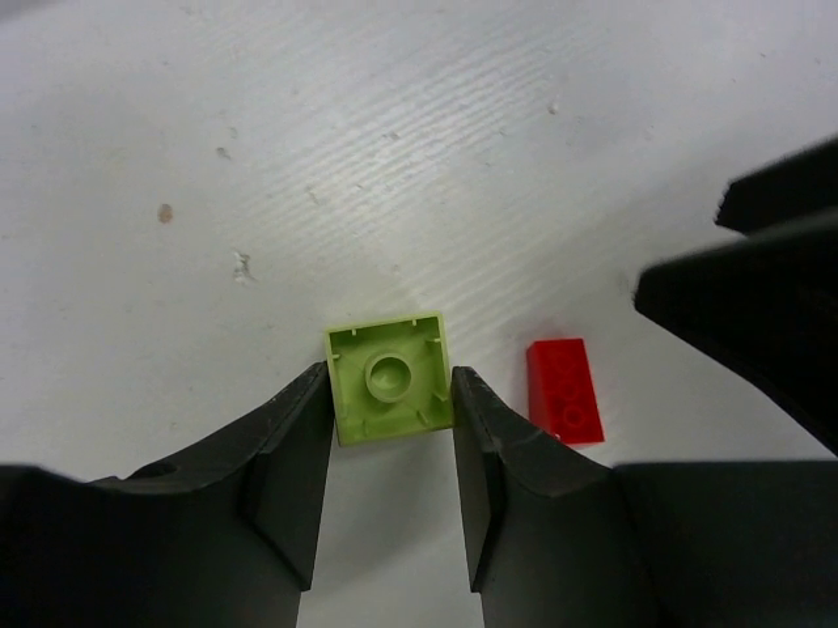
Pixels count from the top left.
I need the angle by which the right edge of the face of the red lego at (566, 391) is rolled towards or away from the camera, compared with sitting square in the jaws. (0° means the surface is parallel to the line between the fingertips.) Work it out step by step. Normal (right, down, forward): (0.05, -0.37, -0.93)
Line between the fingertips: (1.00, -0.01, -0.01)
Result: 3 degrees away
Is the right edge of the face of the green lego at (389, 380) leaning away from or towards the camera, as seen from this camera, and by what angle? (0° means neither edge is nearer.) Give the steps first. Normal (right, down, forward): (0.13, -0.08, -0.99)
Result: 4 degrees away
